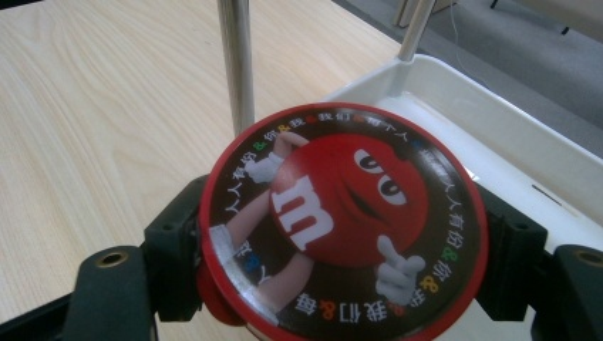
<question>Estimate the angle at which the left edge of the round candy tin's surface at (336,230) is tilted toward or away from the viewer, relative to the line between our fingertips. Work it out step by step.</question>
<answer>Normal (right, down, forward): [0.04, -0.53, -0.85]
Line between the fingertips: [1.00, 0.01, 0.01]
Result: toward by 2°</answer>
